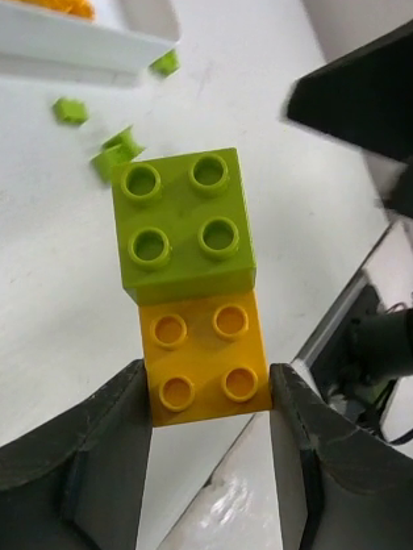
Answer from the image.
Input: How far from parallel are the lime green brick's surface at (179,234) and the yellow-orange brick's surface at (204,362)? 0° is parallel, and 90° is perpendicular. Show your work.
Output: Normal (right, down, forward): [-0.04, -0.22, -0.98]
Other normal: [-0.07, -0.24, -0.97]
Result: 2°.
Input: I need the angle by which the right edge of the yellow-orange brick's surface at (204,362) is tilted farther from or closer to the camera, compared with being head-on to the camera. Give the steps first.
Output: Normal (right, down, forward): [-0.07, -0.24, -0.97]
Result: Closer to the camera by 4°.
